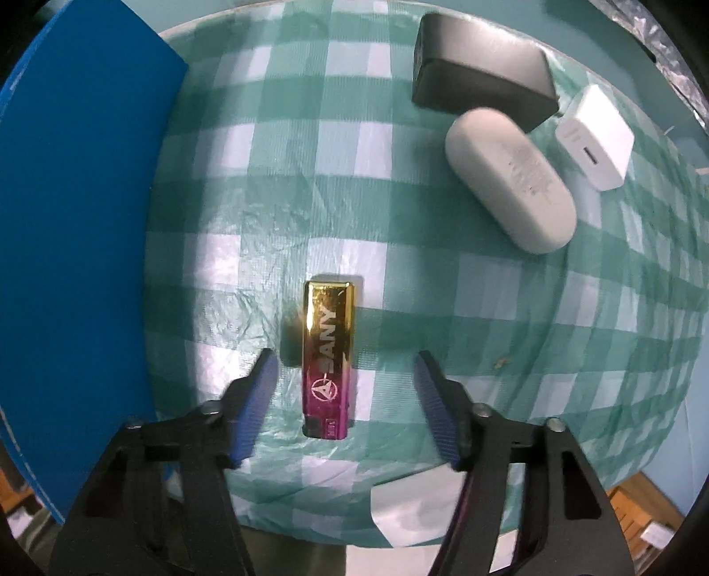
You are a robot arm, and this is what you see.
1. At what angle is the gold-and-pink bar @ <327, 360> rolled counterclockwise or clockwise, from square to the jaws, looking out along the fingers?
Clockwise by 3 degrees.
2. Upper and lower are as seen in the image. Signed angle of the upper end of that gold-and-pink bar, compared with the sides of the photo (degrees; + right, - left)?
2
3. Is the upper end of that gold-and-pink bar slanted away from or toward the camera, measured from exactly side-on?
Toward.
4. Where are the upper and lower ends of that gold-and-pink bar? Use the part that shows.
<331, 279> and <324, 440>
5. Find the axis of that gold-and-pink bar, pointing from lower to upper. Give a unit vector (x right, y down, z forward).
[0.06, -0.99, -0.09]
